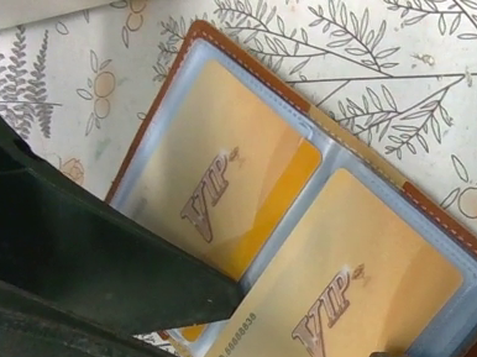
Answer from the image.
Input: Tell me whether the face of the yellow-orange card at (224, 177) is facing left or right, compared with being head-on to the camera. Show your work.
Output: Normal (right, down, forward): (-0.64, -0.21, -0.73)
Result: left
